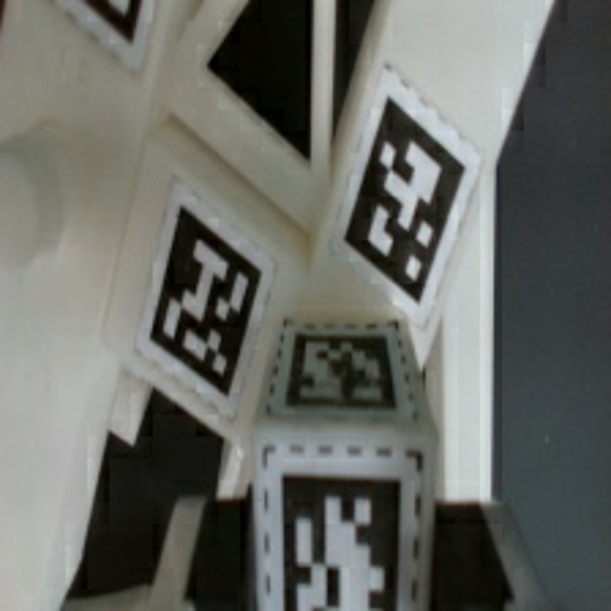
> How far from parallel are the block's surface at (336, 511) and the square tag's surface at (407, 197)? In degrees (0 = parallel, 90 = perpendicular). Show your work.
Normal (right, down, forward): (-0.01, 0.30, -0.95)
Other normal: (0.00, 0.30, -0.95)
Result: 1 deg.
